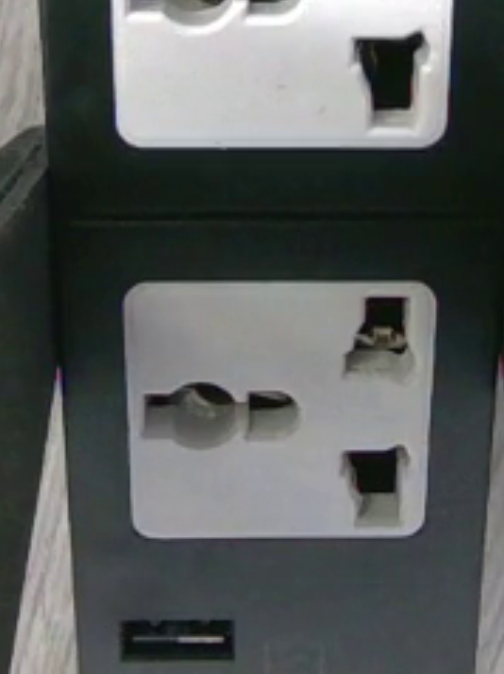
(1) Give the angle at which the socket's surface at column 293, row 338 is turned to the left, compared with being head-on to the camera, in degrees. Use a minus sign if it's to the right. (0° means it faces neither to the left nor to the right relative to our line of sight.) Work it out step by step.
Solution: Normal (right, down, forward): x=0.00, y=0.54, z=-0.84
Result: -2
